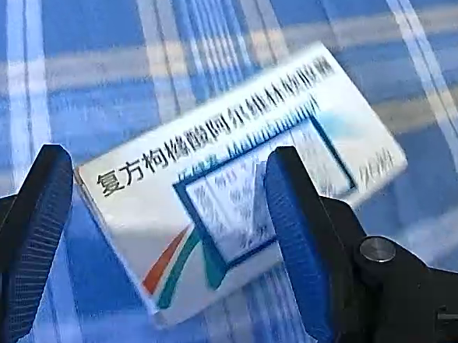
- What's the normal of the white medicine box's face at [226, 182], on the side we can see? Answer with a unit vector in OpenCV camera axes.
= [0.19, -0.24, -0.95]
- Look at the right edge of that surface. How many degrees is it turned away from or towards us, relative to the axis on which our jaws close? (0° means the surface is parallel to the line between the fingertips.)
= 4° away from us
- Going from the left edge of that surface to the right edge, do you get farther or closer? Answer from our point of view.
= farther
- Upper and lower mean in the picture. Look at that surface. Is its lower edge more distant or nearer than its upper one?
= nearer
